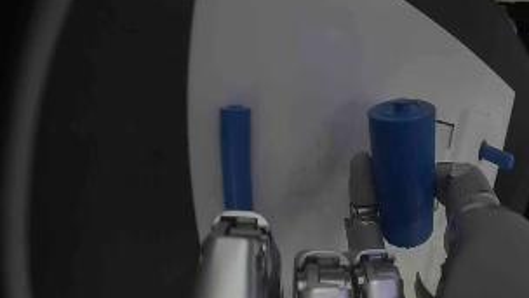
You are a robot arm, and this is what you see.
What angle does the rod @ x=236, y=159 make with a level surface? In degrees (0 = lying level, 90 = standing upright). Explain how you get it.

Ends: upper x=236, y=105; lower x=239, y=212
Axis, lower to upper (right, down, forward): [-0.01, -0.98, -0.20]
Up: [0.26, 0.16, -0.95]
Result: 2 deg.

